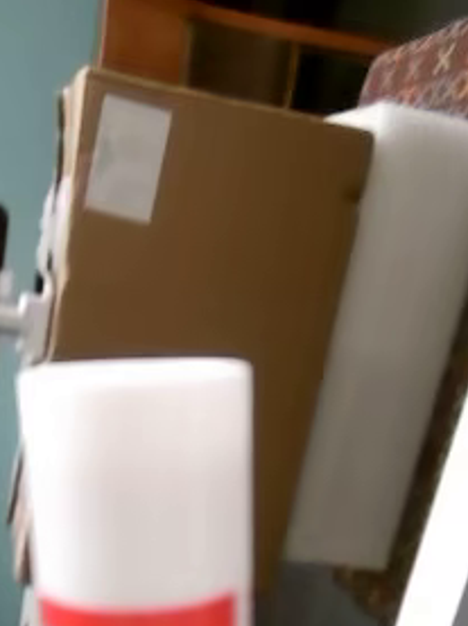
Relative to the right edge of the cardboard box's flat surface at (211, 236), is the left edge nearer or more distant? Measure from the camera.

nearer

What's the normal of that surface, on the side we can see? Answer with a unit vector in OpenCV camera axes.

[0.33, 0.15, -0.93]

